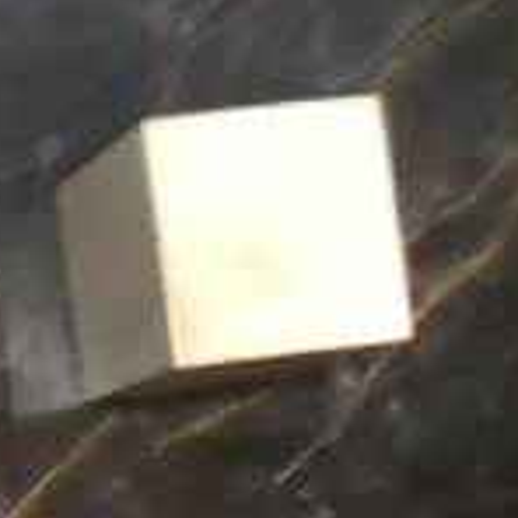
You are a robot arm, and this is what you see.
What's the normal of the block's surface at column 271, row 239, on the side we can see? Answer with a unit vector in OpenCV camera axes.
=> [0.45, -0.20, -0.87]
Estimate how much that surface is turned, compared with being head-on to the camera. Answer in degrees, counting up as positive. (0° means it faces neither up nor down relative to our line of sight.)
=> 14
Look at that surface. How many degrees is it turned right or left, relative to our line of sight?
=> 27 degrees right
